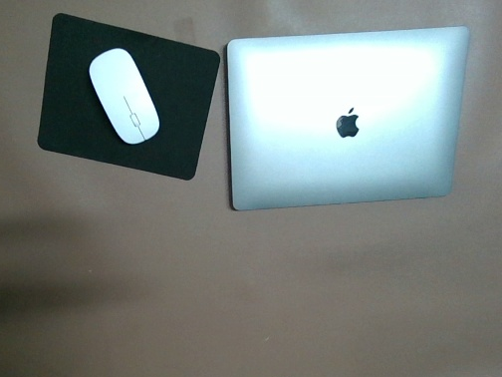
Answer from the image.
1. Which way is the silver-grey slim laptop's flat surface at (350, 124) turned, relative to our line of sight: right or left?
Right.
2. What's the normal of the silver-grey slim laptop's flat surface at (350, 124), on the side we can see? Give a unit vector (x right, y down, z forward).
[0.20, 0.13, -0.97]
